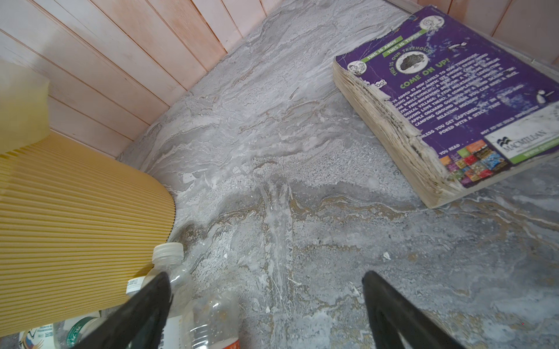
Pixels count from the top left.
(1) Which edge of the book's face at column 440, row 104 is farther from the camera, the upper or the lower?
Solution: the upper edge
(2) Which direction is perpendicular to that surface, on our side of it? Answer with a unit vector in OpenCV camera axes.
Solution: x=-0.34, y=-0.35, z=-0.87
